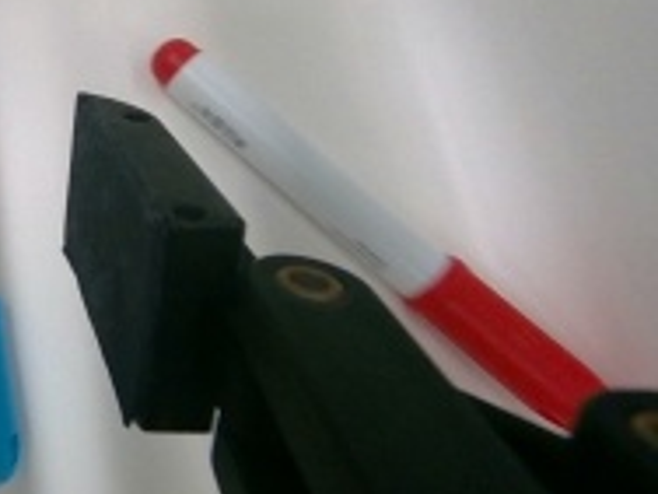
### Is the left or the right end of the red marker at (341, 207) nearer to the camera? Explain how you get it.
Ends: left (156, 53); right (589, 412)
Axis, right to left (right, down, forward): [-0.72, -0.68, -0.17]
Result: left

